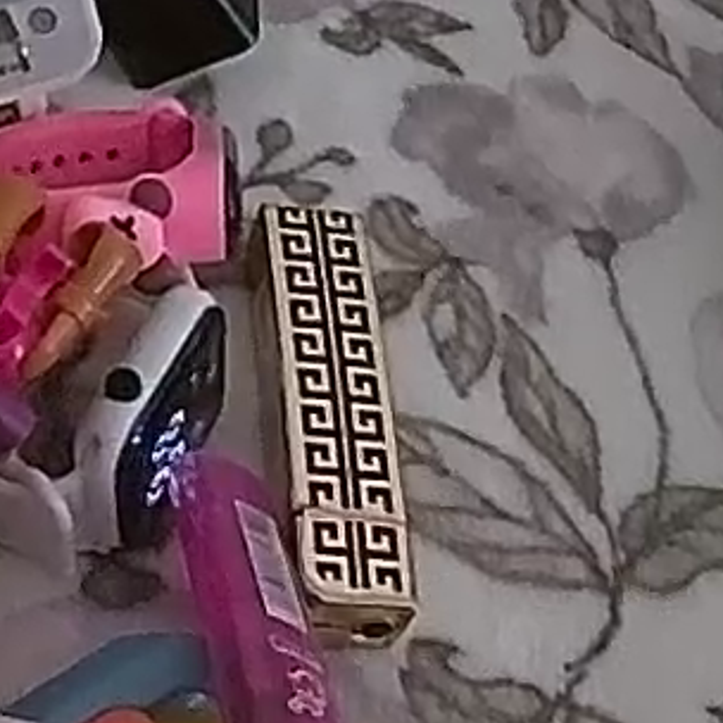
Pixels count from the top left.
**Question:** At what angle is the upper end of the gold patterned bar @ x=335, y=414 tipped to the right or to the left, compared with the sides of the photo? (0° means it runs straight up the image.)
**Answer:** to the left by 7°

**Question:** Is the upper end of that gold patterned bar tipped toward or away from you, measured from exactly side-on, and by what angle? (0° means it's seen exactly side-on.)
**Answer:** away from me by 33°

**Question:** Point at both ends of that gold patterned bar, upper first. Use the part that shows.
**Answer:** x=300, y=186 and x=360, y=644

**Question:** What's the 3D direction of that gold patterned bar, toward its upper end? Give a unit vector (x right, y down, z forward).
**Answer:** (-0.12, -0.82, 0.55)

